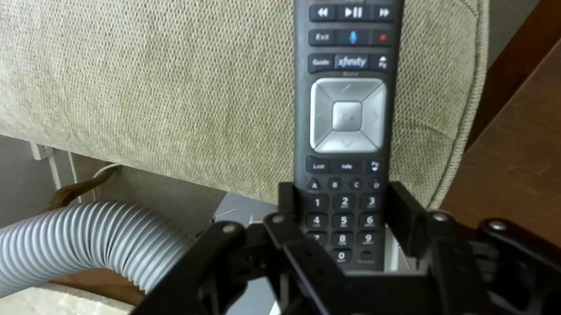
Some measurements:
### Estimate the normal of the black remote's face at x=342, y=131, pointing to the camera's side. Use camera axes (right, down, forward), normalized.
x=-0.03, y=0.23, z=-0.97

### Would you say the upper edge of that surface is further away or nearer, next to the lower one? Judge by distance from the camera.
nearer

